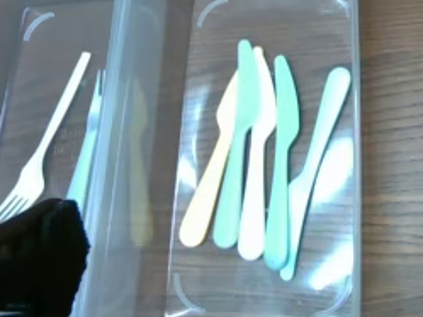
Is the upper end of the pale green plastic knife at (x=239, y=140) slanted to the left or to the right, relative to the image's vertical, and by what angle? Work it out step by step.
Ends: upper (x=255, y=41); lower (x=223, y=248)
Result: to the right by 9°
